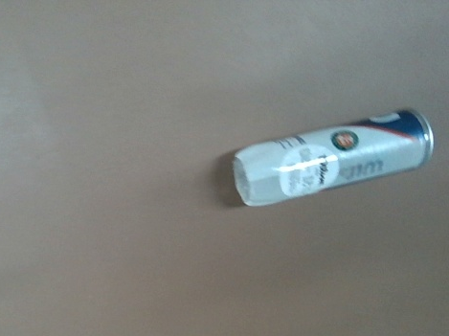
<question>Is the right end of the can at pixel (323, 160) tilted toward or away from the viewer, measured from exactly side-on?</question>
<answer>away</answer>
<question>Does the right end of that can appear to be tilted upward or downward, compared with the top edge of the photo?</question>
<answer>up</answer>
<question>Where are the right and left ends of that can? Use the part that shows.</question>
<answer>(432, 132) and (235, 183)</answer>
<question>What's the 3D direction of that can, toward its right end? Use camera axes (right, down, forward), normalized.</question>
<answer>x=0.95, y=-0.23, z=0.21</answer>
